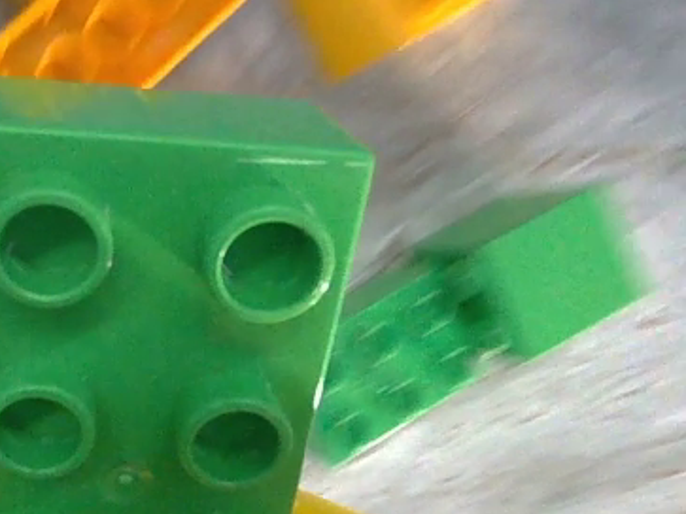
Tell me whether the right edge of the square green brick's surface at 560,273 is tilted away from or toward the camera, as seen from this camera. away
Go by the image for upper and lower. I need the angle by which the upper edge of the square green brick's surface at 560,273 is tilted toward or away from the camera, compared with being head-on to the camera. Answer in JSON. {"direction": "toward", "degrees": 3}
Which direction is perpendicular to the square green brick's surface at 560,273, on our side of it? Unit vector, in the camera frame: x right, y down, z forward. (0.47, 0.02, -0.88)
